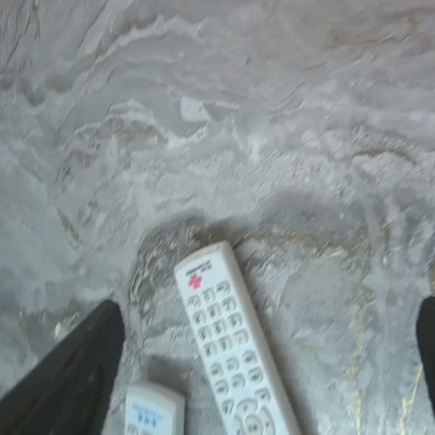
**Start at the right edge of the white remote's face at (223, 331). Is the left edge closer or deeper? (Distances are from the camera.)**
deeper

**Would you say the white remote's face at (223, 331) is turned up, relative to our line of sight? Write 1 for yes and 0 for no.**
0

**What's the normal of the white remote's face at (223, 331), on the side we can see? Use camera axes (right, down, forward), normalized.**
[-0.50, 0.18, -0.85]

